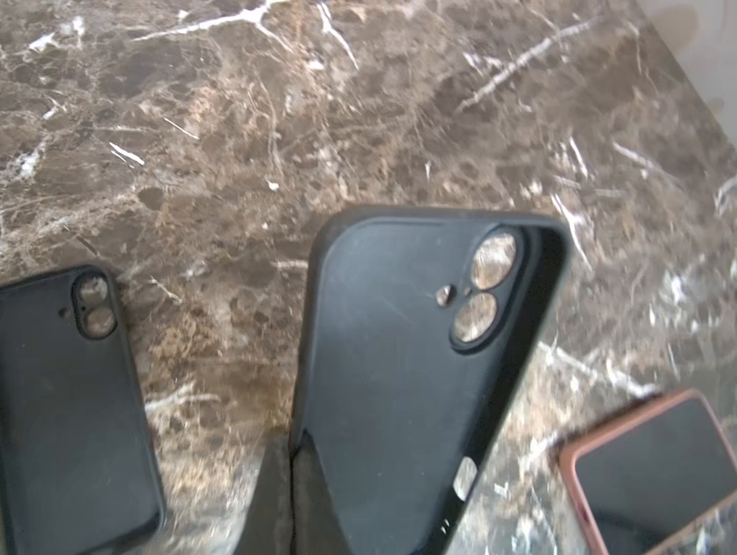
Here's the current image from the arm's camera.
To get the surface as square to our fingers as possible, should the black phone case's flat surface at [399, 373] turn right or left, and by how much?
Turn it left by 14 degrees.

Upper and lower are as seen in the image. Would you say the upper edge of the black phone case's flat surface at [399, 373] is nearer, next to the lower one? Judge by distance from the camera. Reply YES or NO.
YES

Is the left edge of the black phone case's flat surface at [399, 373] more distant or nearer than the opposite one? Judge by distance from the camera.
Nearer.

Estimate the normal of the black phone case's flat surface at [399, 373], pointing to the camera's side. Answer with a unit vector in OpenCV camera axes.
(0.46, 0.37, -0.81)

